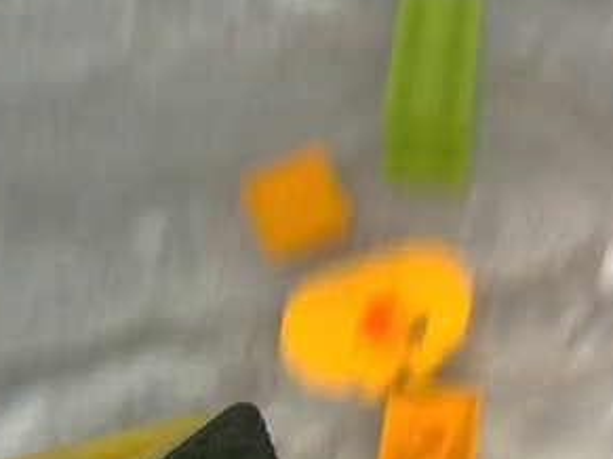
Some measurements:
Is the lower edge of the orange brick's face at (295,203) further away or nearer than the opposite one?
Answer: Nearer.
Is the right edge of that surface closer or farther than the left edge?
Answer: Closer.
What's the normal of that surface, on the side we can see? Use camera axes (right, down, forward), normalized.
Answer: x=-0.23, y=-0.21, z=-0.95
